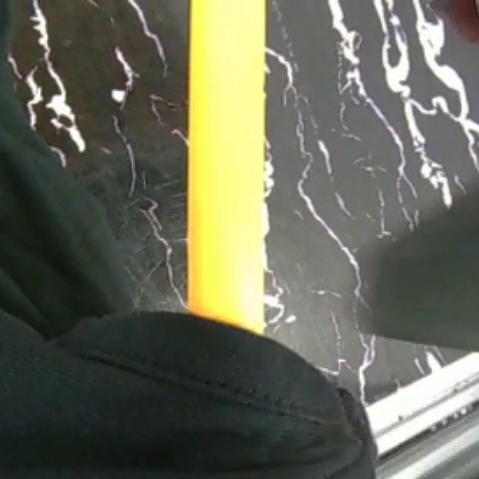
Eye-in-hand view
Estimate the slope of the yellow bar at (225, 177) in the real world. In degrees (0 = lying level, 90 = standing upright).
6 degrees
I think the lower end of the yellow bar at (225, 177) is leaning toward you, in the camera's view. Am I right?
Yes
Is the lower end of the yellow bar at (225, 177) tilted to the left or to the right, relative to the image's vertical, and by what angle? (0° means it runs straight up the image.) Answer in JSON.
{"direction": "none", "degrees": 0}
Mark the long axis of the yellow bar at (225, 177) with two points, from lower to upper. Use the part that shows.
(226, 331) and (225, 0)
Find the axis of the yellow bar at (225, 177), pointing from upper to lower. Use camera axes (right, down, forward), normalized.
[0.00, 0.98, -0.18]
